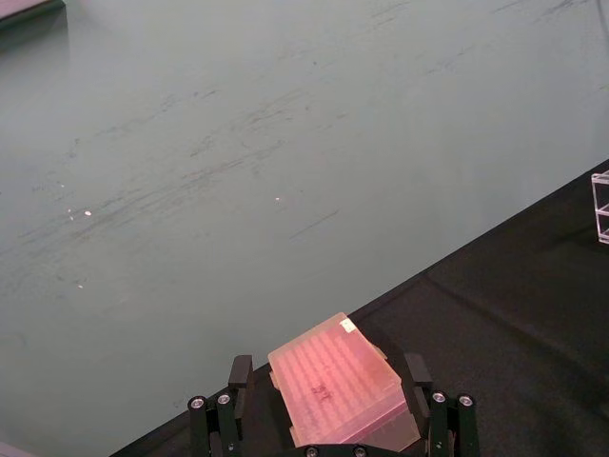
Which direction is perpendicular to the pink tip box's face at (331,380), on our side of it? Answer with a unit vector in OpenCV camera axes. x=-0.34, y=-0.87, z=-0.36
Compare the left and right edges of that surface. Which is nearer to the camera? right
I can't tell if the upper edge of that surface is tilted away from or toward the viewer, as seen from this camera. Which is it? away
